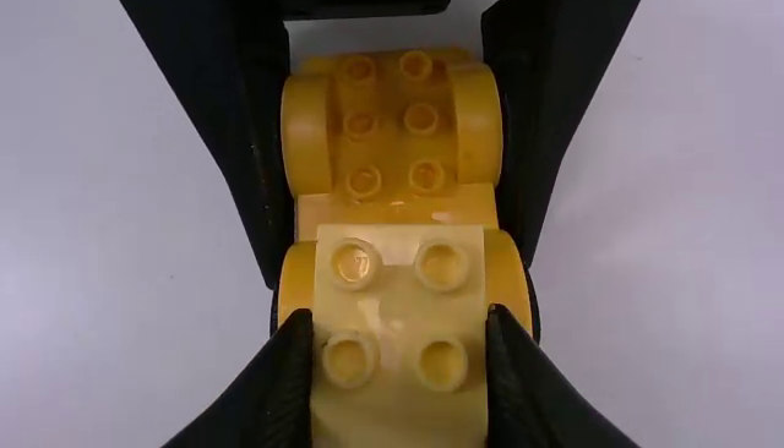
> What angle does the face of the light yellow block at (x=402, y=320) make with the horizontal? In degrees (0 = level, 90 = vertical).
5 deg
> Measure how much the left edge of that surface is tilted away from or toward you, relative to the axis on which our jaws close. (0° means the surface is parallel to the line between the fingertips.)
2 deg away from me
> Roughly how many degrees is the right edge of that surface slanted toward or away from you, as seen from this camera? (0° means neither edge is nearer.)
2 deg toward me
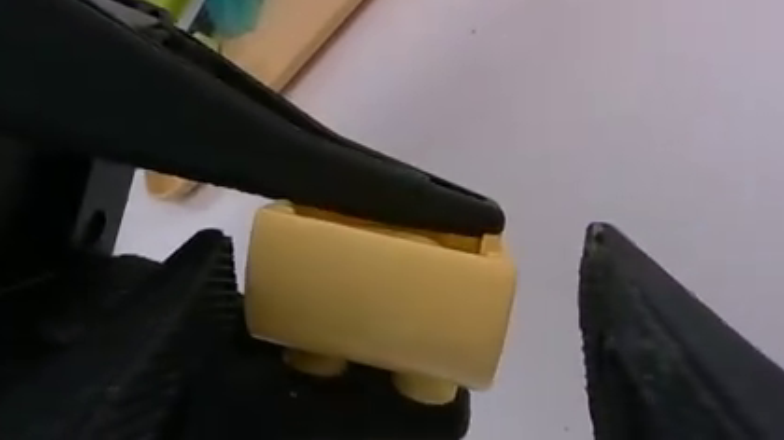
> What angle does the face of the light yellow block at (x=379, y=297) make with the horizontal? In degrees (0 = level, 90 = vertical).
47 deg
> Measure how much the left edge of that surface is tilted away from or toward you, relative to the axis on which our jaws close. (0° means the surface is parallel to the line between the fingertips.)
6 deg away from me
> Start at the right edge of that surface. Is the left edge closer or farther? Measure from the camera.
farther
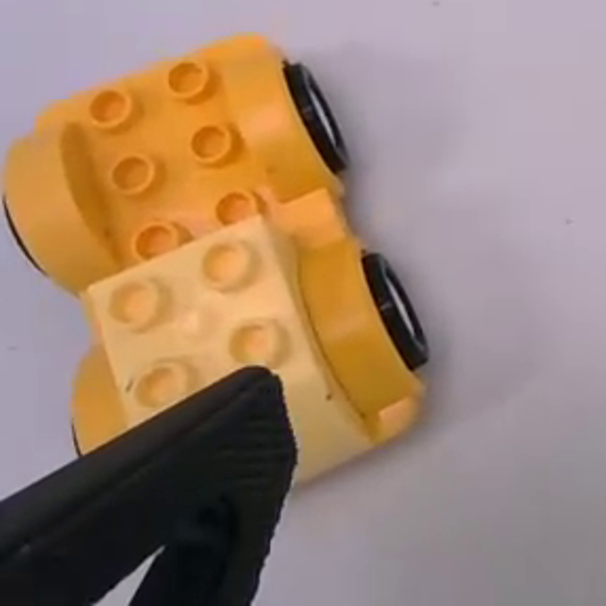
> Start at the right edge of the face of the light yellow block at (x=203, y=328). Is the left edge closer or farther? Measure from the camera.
farther
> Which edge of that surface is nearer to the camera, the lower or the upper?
the lower edge
